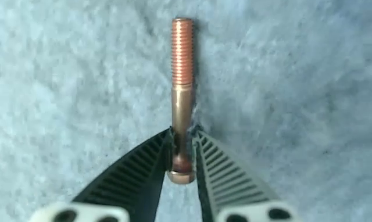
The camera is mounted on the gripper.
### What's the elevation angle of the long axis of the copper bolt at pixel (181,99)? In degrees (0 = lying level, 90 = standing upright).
11°

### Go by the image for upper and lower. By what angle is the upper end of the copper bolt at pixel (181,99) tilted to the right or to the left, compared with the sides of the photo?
0°

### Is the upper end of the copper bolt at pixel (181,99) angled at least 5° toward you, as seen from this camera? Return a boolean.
True

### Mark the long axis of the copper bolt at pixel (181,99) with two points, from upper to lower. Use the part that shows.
(182,18) and (181,183)

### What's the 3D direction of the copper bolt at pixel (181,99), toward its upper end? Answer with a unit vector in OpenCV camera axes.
[0.01, -0.94, -0.33]

